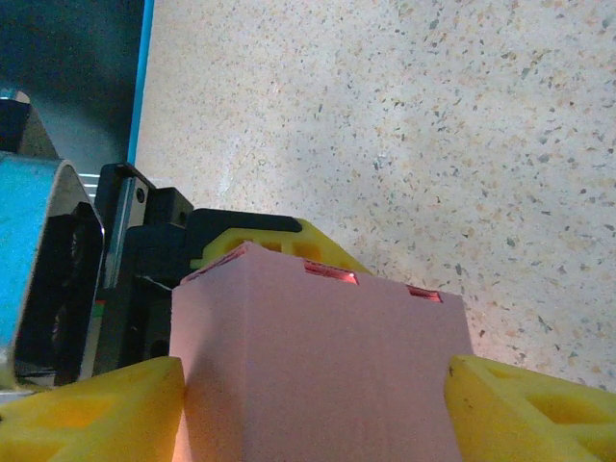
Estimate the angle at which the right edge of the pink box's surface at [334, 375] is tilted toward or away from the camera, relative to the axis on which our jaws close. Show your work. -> Normal (right, down, forward): (0.65, -0.36, -0.67)
Line between the fingertips: (1.00, -0.01, -0.01)
Result: 42° away
